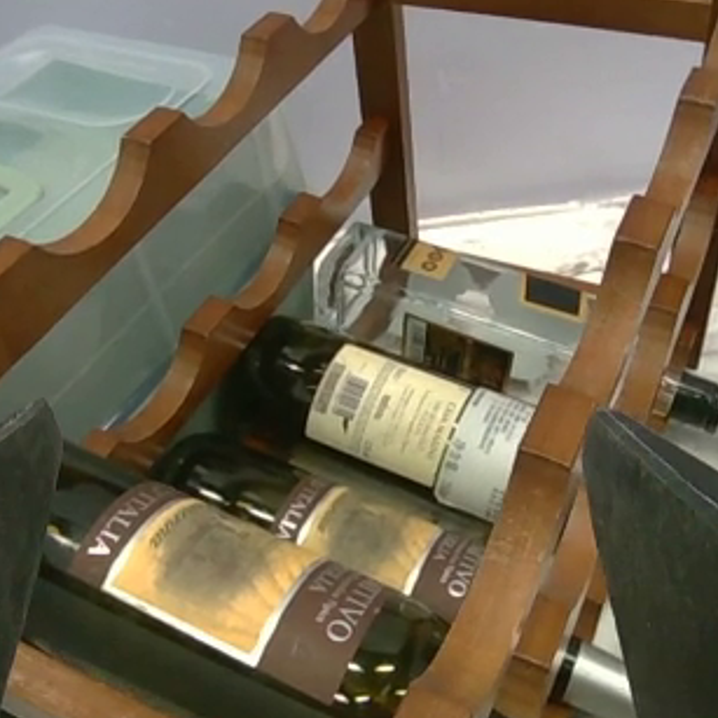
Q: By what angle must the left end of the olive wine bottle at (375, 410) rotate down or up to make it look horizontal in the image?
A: turn it 22° down
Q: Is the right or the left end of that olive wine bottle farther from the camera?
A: left
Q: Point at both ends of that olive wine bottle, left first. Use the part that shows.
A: (237, 355) and (515, 465)
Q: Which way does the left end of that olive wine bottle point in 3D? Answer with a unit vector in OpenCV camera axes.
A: x=-0.88, y=-0.33, z=0.34
